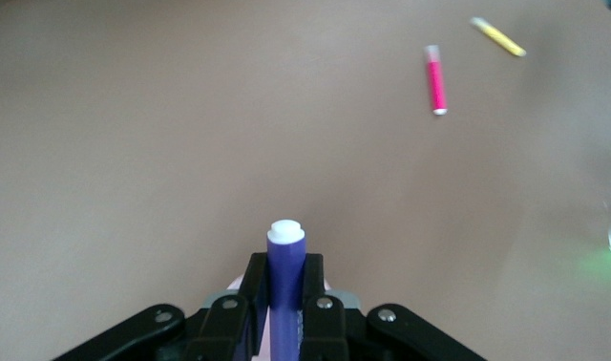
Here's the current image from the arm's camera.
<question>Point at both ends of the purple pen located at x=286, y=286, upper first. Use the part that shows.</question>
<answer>x=285, y=220 and x=287, y=360</answer>
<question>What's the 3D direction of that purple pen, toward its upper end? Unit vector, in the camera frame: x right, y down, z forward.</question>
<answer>x=-0.01, y=-0.99, z=-0.17</answer>
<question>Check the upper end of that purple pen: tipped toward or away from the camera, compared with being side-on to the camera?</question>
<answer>Toward</answer>
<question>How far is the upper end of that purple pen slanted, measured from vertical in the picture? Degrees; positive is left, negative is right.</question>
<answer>1</answer>
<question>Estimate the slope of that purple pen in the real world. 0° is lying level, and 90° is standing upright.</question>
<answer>22°</answer>
